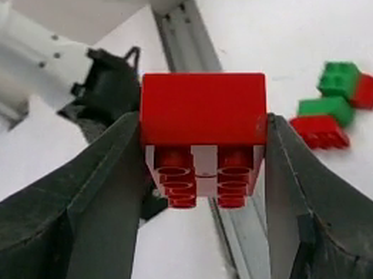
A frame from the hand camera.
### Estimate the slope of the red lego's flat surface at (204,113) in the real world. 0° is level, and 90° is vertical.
39 deg

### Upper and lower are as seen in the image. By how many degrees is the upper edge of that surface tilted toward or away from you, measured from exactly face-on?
away from me by 18 deg

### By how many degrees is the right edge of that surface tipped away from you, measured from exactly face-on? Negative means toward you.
-2

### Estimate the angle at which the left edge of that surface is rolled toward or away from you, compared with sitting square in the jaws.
toward me by 1 deg

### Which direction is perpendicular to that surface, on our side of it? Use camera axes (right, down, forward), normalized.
(-0.06, -0.26, -0.96)

